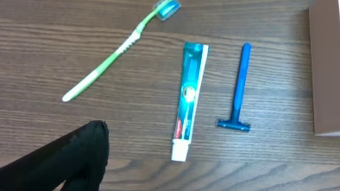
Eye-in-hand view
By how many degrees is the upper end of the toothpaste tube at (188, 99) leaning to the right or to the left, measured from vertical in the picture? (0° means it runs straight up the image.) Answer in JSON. {"direction": "right", "degrees": 10}
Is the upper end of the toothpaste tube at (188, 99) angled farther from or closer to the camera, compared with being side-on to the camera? farther
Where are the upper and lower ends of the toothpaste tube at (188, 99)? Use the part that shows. (198, 43) and (178, 160)
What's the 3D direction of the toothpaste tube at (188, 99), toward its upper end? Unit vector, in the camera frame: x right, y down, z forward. x=0.16, y=-0.98, z=0.14
